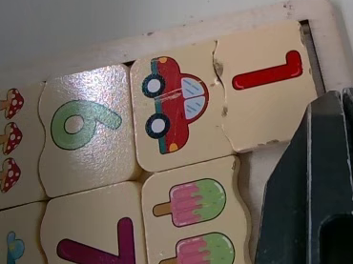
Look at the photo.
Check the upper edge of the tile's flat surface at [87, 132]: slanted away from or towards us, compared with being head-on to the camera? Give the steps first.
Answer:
Normal (right, down, forward): x=-0.37, y=-0.16, z=-0.91
Result: away
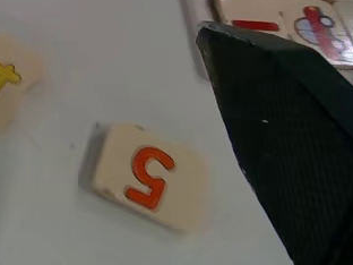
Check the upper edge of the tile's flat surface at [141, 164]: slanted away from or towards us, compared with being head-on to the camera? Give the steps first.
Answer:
Normal (right, down, forward): x=0.45, y=-0.34, z=-0.83
Result: away
